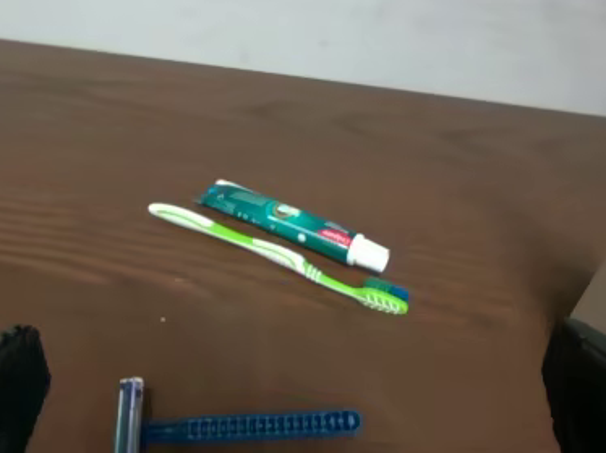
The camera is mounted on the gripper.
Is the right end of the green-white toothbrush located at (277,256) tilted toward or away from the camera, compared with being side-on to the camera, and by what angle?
16 deg toward the camera
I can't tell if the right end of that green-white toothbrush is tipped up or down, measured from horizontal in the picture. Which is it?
down
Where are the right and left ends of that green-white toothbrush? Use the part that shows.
(406,311) and (151,201)
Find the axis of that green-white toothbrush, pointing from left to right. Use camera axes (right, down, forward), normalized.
[0.90, 0.36, -0.23]
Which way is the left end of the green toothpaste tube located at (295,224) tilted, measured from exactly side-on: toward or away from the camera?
away from the camera
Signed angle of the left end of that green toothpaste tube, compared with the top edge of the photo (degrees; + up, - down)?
23
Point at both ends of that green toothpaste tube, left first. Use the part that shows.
(205,187) and (387,263)
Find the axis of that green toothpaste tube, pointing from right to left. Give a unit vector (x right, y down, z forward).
[-0.86, -0.36, 0.35]
